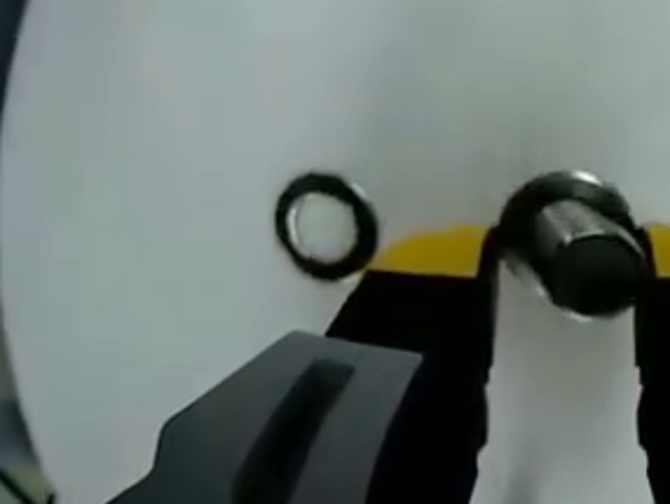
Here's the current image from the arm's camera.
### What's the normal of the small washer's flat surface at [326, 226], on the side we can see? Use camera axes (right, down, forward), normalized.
x=-0.33, y=0.20, z=-0.92

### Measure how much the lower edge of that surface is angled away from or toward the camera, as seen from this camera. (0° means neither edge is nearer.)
Away by 9°.

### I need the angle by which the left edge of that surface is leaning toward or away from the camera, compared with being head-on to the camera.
Away by 20°.

